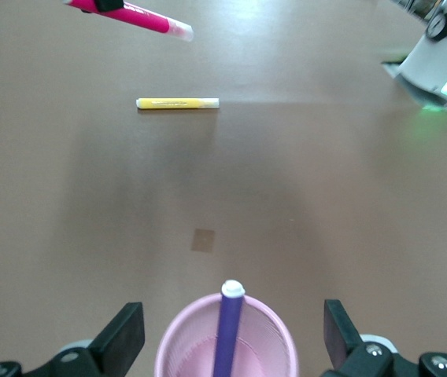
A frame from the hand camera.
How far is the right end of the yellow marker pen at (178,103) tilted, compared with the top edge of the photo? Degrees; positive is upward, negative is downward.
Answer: 0
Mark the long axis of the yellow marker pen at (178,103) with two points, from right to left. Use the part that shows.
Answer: (219,103) and (136,104)
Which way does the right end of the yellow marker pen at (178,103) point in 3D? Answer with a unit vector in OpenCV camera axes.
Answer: [0.98, -0.08, 0.18]
